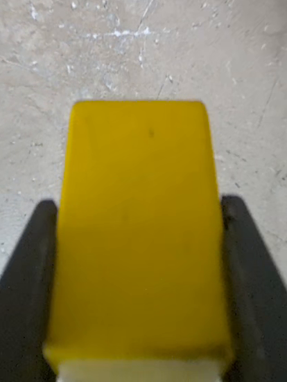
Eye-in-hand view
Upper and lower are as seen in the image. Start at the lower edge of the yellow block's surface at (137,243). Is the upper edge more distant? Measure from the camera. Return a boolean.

True

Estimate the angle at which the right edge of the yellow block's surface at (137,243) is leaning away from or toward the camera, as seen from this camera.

1° away.

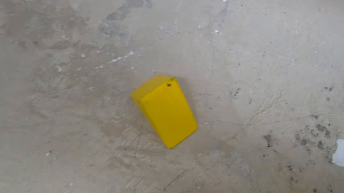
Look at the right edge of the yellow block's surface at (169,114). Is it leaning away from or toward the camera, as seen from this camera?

Away.

